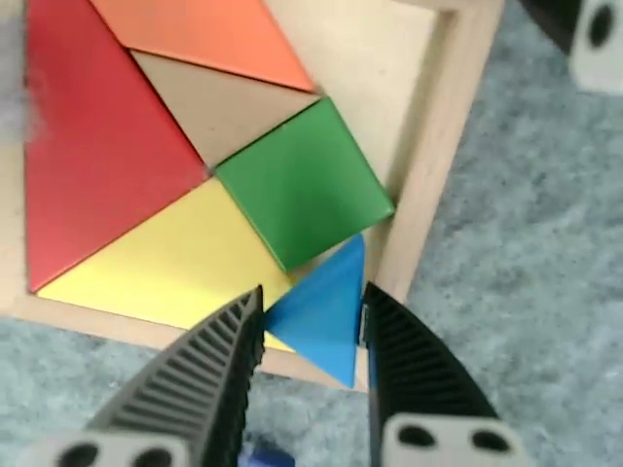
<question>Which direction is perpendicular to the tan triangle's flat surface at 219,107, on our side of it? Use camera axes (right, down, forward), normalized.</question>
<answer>x=-0.05, y=0.36, z=-0.93</answer>
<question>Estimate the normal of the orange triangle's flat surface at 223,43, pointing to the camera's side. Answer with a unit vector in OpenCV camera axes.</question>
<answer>x=-0.03, y=0.35, z=-0.94</answer>
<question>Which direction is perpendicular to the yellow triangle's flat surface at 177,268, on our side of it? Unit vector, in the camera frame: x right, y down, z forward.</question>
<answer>x=-0.06, y=0.37, z=-0.93</answer>
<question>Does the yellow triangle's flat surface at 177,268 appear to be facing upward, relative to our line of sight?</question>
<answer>No.</answer>
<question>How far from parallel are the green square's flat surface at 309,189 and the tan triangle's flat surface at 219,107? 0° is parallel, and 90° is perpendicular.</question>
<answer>0 degrees.</answer>
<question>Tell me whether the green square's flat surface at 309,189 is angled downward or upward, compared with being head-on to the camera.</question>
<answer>Downward.</answer>
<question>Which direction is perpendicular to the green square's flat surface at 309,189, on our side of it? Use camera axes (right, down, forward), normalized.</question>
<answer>x=-0.04, y=0.35, z=-0.93</answer>
